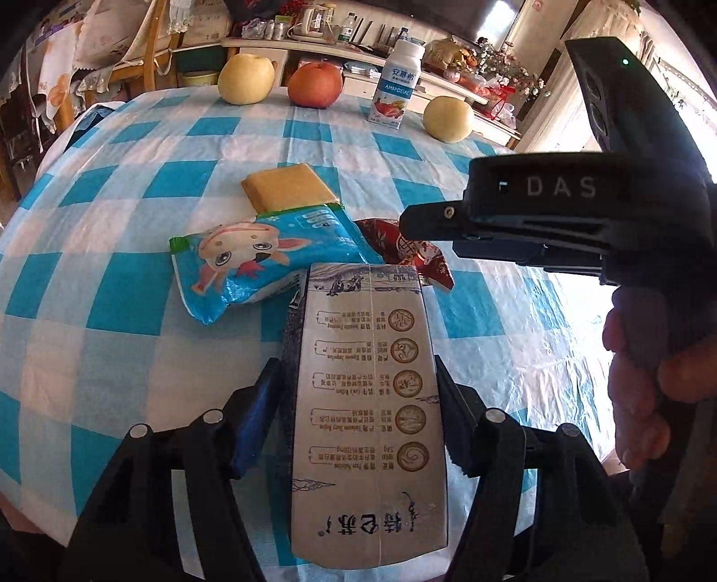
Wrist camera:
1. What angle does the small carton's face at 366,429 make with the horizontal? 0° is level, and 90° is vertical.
13°
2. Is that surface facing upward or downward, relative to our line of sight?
upward
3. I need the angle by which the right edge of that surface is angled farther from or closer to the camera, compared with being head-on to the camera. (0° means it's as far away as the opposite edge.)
8° farther from the camera
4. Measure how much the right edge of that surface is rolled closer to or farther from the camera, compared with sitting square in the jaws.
4° farther from the camera
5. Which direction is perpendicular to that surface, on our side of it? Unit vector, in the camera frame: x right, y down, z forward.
(0.10, -0.67, -0.74)
